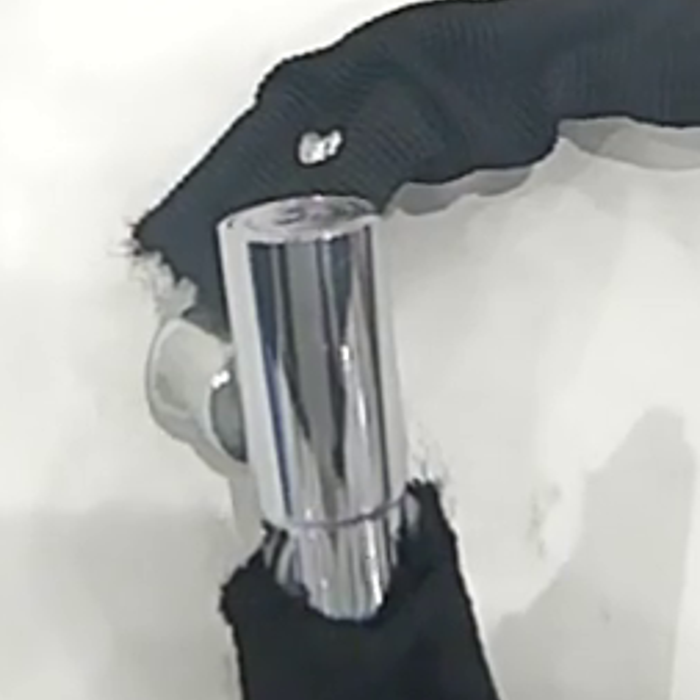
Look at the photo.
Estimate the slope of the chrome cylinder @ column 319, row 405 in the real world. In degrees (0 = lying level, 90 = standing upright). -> 23 degrees
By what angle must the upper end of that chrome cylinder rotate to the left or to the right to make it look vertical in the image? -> Turn it right by 10 degrees
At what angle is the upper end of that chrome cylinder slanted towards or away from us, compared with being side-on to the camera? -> Towards by 15 degrees
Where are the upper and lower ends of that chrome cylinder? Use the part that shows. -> column 284, row 200 and column 355, row 619
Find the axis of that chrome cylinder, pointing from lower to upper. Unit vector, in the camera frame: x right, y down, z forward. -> x=-0.16, y=-0.96, z=-0.21
